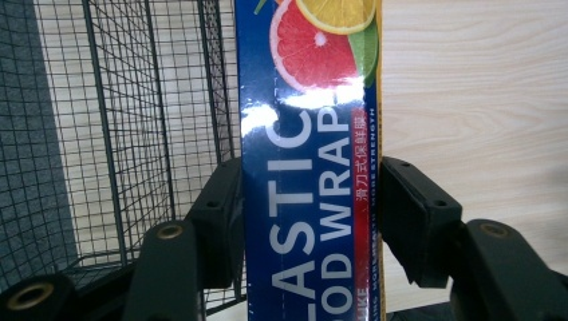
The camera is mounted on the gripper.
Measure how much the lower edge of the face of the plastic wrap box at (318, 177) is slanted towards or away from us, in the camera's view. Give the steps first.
Normal (right, down, forward): x=-0.01, y=0.03, z=-1.00
Result: 5 degrees away
